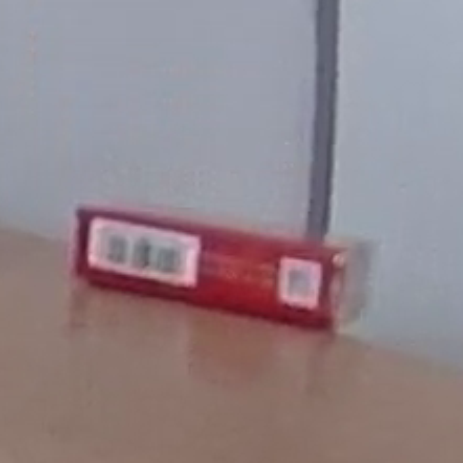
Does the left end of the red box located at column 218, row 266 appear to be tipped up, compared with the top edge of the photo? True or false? True.
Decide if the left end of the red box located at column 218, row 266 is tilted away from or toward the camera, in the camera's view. Away.
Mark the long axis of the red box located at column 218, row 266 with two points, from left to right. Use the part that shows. column 74, row 241 and column 360, row 293
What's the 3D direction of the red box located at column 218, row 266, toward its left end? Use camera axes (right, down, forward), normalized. [-0.95, -0.13, 0.28]
